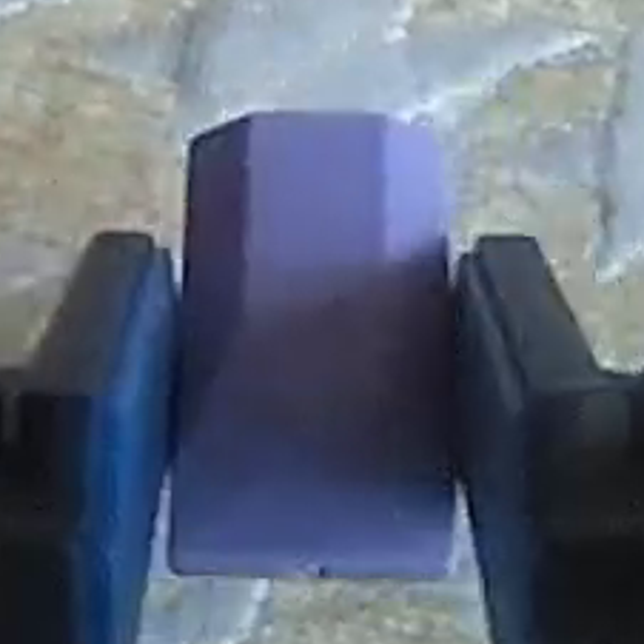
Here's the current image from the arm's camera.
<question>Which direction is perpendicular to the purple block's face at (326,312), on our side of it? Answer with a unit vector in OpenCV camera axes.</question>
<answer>[0.02, -0.46, -0.89]</answer>
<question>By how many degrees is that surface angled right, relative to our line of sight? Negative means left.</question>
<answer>1</answer>
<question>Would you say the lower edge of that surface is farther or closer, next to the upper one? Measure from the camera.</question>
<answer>Closer.</answer>
